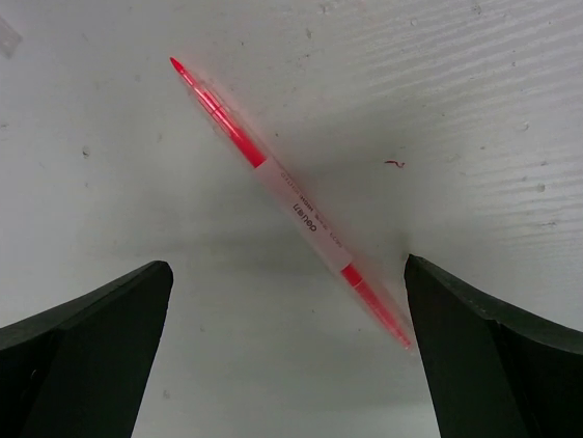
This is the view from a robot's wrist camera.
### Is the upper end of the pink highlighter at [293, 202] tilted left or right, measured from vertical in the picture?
Left

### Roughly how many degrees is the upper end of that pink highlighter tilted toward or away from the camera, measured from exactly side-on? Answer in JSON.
{"direction": "toward", "degrees": 13}

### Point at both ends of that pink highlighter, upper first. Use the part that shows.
[174, 55] and [409, 346]

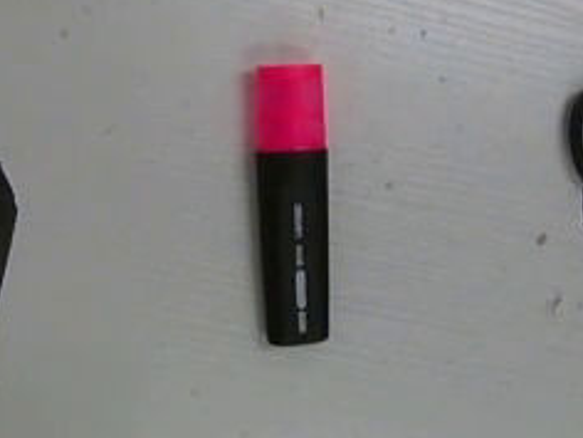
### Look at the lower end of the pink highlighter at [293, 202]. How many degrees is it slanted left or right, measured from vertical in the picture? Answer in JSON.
{"direction": "right", "degrees": 3}

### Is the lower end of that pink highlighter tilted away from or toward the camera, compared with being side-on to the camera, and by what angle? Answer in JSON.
{"direction": "away", "degrees": 6}

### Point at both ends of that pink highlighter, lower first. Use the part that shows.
[299, 344] and [287, 65]

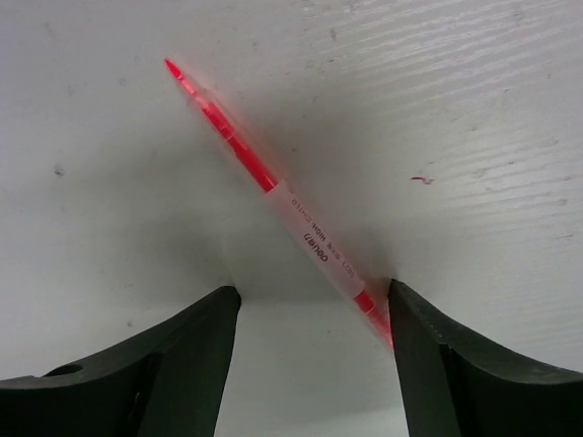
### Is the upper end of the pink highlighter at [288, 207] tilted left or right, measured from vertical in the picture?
Left

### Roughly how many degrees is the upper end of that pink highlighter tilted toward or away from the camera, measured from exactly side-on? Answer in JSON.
{"direction": "toward", "degrees": 19}

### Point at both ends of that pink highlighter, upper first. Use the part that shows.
[168, 57] and [397, 343]

